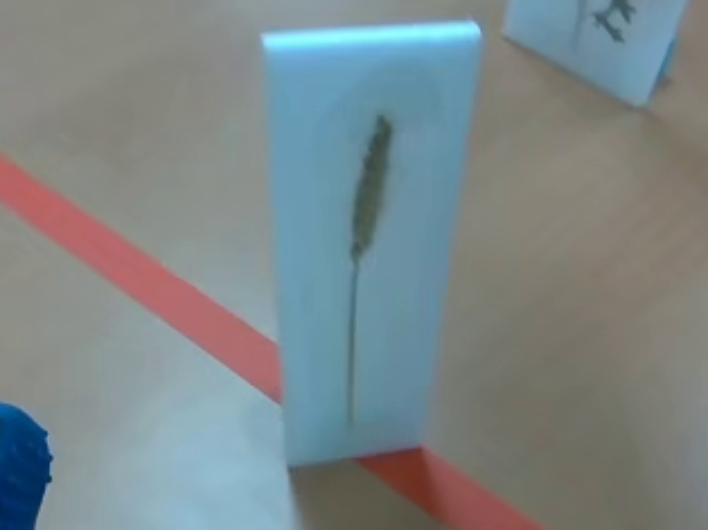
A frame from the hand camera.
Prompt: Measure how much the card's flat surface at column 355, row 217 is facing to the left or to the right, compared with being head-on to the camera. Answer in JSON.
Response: {"direction": "right", "degrees": 17}

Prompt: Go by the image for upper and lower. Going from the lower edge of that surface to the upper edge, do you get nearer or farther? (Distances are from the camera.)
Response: Nearer

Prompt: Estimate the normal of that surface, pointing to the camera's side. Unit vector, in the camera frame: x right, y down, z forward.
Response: [0.24, 0.63, -0.74]

